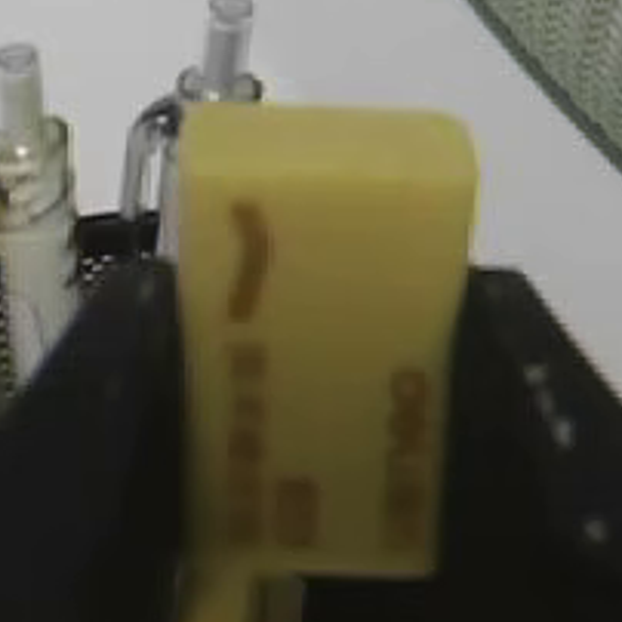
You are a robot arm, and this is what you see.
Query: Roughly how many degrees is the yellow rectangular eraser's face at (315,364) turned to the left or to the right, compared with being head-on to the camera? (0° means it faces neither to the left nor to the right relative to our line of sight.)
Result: Right by 5°
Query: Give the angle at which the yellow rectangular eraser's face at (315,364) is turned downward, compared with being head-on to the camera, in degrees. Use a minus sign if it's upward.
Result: 34
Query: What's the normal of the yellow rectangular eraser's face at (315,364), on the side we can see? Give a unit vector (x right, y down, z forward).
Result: [0.07, 0.53, -0.84]
